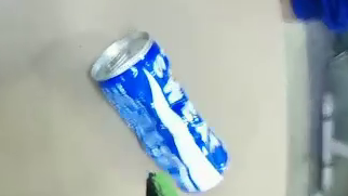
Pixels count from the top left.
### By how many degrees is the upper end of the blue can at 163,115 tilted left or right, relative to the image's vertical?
left by 36 degrees

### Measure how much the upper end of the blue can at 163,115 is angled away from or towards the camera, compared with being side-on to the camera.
towards by 28 degrees

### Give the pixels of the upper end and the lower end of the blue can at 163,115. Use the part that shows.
111,44 and 213,187

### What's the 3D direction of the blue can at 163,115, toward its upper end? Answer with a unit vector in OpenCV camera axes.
[-0.52, -0.74, -0.43]

